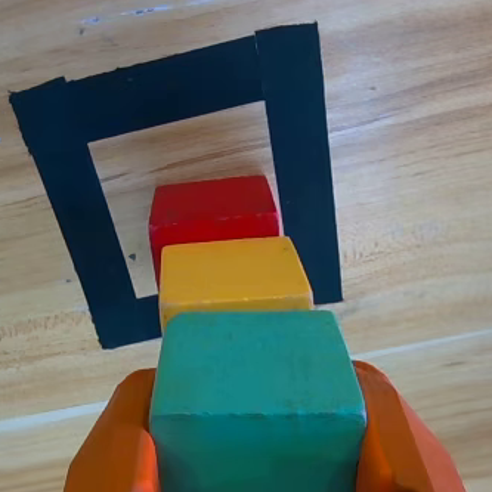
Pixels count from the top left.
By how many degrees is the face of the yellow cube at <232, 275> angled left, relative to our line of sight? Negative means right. 4
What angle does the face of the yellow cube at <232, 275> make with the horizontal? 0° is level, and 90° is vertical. 87°.
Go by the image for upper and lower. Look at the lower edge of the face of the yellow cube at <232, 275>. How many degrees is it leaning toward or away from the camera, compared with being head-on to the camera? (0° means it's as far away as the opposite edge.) 61° toward the camera.
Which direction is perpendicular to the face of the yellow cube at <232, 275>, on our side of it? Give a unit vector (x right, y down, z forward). (-0.03, -0.90, -0.43)
